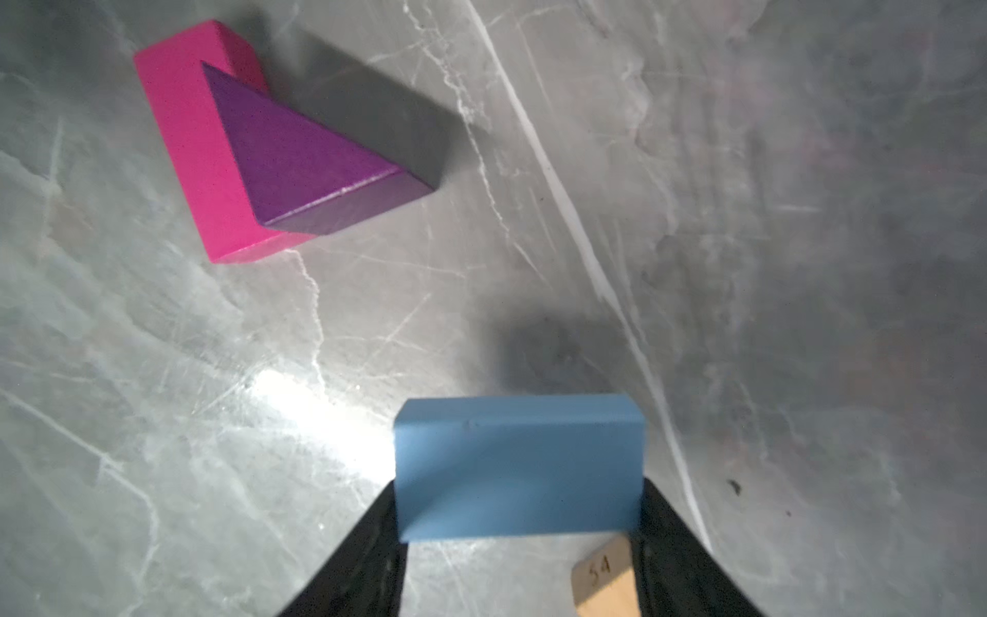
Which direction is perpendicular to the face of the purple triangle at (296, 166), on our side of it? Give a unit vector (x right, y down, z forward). x=-0.01, y=0.10, z=-1.00
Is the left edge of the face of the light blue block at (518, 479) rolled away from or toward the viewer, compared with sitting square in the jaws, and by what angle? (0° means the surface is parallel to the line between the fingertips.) 3 deg toward the viewer
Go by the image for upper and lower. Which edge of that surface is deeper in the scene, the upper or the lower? The lower edge
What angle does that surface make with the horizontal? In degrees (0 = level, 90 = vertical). 5 deg
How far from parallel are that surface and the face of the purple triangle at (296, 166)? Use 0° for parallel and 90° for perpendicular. 4 deg
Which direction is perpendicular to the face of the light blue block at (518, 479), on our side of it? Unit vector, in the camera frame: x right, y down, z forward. x=0.04, y=0.16, z=-0.99
